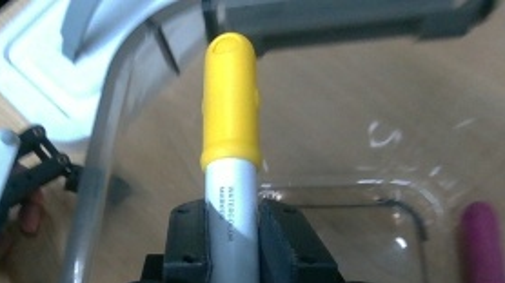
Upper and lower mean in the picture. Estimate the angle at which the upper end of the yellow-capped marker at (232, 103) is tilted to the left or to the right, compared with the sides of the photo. Left by 1°.
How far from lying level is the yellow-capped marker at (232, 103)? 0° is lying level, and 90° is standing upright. 2°.
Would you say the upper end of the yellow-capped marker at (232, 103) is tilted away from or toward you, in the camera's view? Away.
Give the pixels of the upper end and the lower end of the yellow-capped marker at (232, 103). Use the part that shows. (231, 33) and (233, 169)
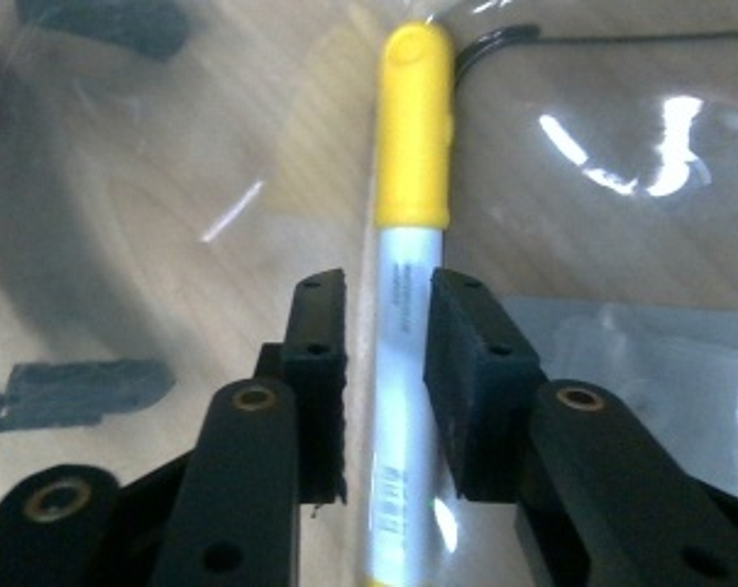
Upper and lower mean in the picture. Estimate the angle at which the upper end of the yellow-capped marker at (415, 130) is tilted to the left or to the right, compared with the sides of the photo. Right by 3°.
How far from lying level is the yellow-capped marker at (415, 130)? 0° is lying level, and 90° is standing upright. 0°.
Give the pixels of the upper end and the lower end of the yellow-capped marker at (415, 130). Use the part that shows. (421, 23) and (409, 227)
